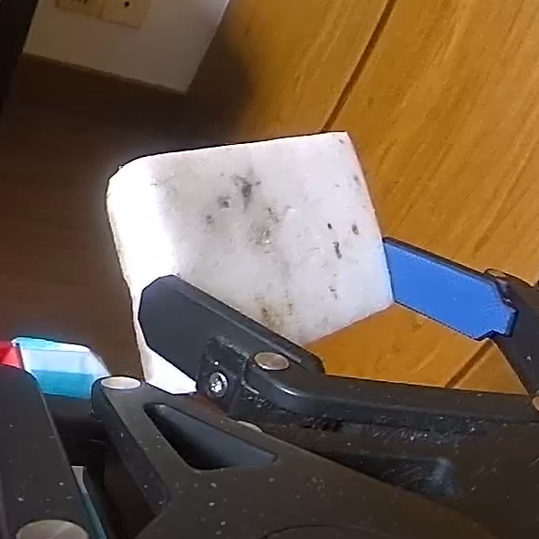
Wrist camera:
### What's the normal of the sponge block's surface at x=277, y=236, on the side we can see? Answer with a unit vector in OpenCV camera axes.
(0.70, -0.18, -0.69)

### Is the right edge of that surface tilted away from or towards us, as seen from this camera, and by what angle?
Away by 47 degrees.

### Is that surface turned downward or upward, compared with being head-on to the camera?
Up.

